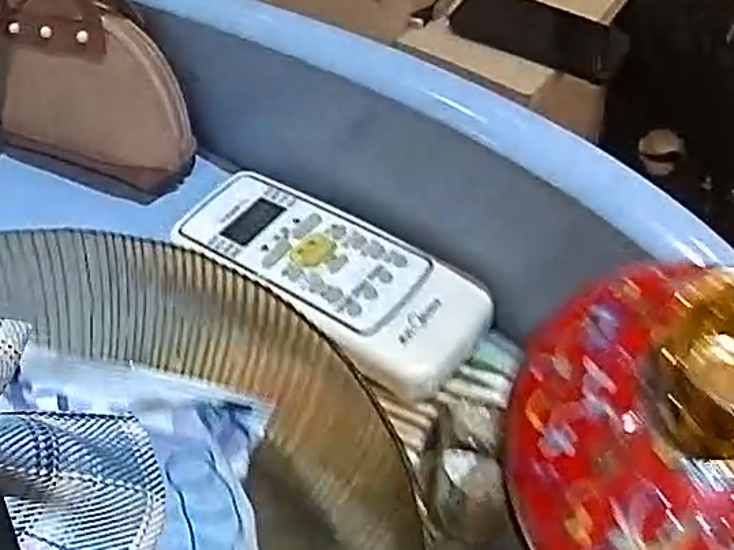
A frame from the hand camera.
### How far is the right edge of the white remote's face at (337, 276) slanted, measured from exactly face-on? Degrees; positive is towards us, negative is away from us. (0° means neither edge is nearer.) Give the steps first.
Normal (right, down, forward): [-0.05, -0.68, -0.73]
Result: 6

